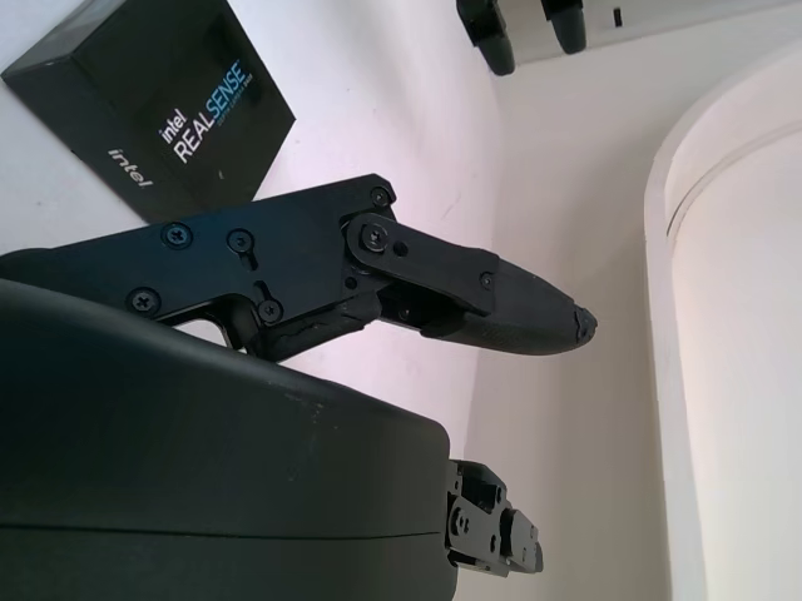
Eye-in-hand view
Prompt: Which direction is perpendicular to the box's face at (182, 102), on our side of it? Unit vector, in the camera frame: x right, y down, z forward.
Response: x=0.90, y=0.02, z=-0.44

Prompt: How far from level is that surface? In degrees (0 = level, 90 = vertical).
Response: 3 degrees.

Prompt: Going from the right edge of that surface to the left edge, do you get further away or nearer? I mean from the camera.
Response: Nearer.

